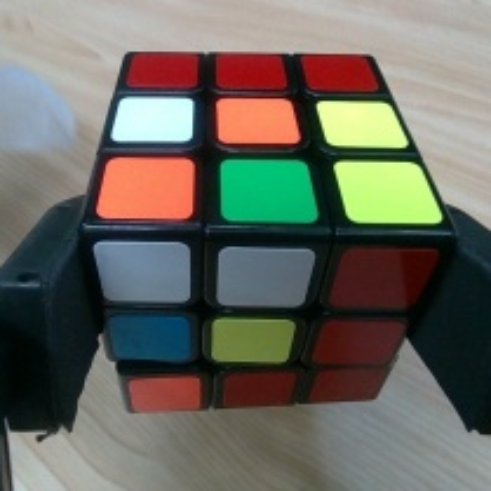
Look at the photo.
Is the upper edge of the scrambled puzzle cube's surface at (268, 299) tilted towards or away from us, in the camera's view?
towards

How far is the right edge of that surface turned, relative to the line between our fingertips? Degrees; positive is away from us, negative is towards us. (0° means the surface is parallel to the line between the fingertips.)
0

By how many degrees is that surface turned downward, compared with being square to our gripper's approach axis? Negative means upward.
20

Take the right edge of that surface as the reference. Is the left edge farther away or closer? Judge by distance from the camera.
closer

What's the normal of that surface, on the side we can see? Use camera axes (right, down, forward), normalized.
[0.08, 0.67, -0.74]

